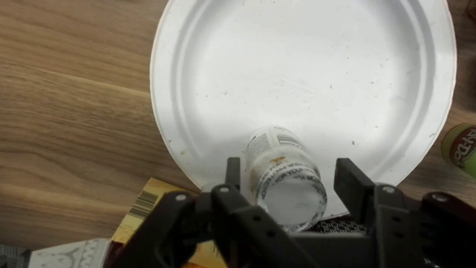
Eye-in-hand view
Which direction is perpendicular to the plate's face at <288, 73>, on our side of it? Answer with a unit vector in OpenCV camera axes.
x=0.00, y=0.29, z=-0.96

